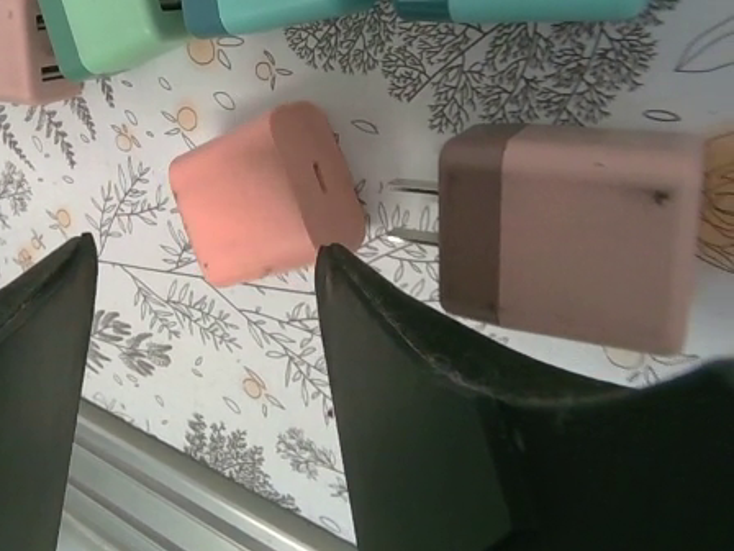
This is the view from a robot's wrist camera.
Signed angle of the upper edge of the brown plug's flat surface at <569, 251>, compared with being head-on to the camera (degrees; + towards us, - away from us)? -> 19
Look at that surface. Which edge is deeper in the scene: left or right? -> The left edge.
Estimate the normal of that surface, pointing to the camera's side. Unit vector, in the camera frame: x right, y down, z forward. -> (-0.42, 0.35, -0.84)
